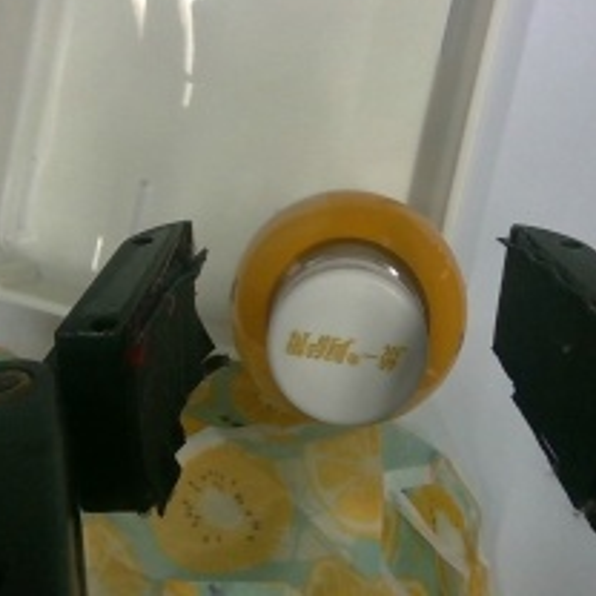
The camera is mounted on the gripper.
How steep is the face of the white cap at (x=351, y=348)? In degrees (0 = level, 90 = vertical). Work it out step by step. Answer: Normal (right, down, forward): x=-0.03, y=0.21, z=-0.98
Up: x=-0.08, y=0.14, z=-0.99
Result: 5 degrees.
